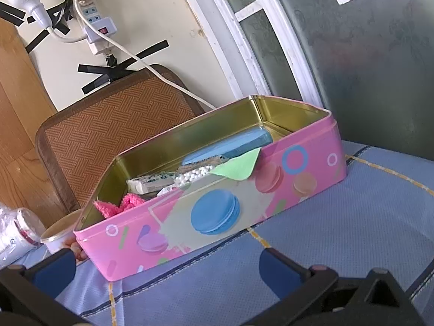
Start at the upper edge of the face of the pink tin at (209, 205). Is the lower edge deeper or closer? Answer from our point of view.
Deeper.

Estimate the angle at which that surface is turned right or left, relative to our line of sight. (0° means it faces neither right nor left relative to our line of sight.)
9° right.

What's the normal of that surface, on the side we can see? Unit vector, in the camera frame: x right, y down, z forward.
[0.17, 0.29, -0.94]

